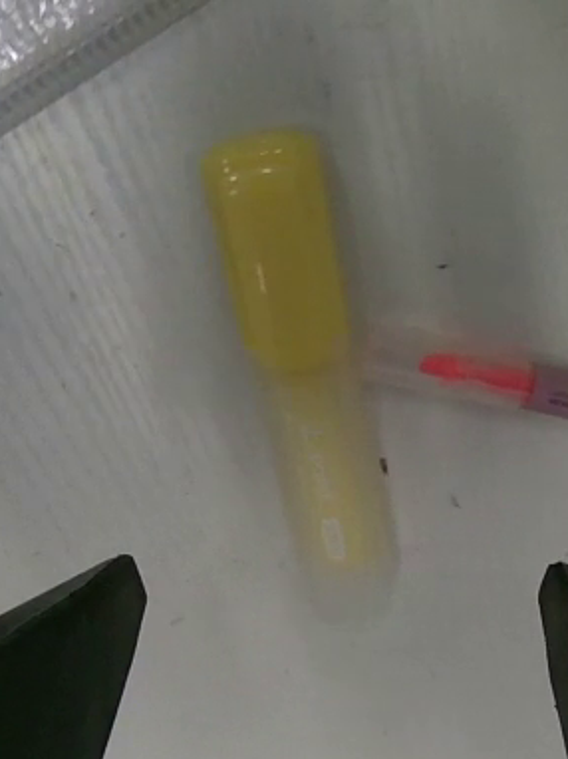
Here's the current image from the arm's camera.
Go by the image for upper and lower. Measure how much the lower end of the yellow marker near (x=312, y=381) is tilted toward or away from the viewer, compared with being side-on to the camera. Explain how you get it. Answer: Ends: lower (x=360, y=609); upper (x=259, y=134)
Axis, upper to lower (right, down, forward): [0.20, 0.86, 0.47]
Result: away by 31°
